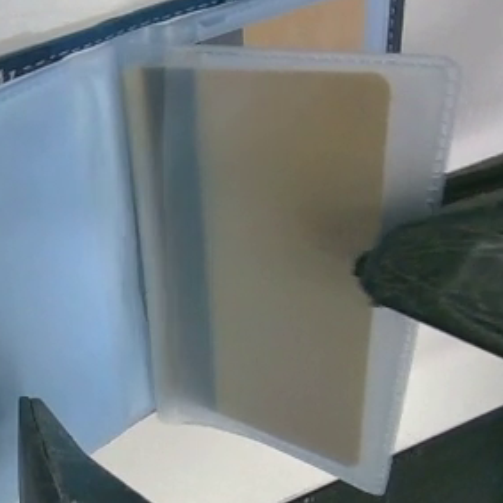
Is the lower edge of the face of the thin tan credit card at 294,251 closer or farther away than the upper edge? farther away
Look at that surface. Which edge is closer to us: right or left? the right edge
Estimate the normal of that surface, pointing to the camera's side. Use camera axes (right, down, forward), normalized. [-0.54, 0.38, -0.75]
